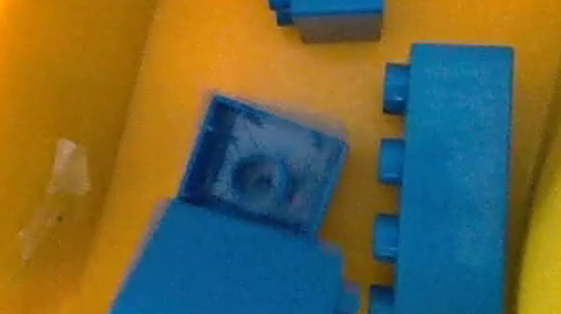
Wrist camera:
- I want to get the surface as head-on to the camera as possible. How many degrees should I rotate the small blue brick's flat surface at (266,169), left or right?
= Turn it 9° right
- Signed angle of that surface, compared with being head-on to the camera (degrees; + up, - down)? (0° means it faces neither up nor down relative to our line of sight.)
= 0
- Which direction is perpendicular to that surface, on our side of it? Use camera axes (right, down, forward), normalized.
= (-0.14, -0.02, -0.99)
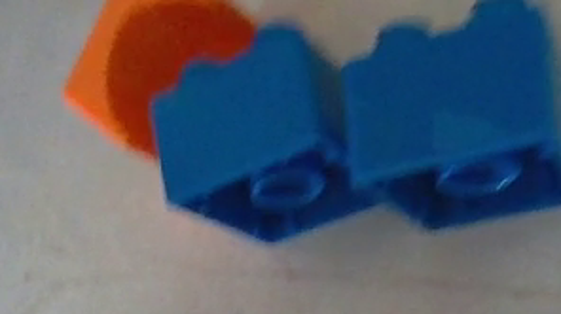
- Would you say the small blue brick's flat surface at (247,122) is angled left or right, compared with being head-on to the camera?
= Left
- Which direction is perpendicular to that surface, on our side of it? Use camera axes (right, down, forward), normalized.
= (-0.55, -0.30, -0.78)
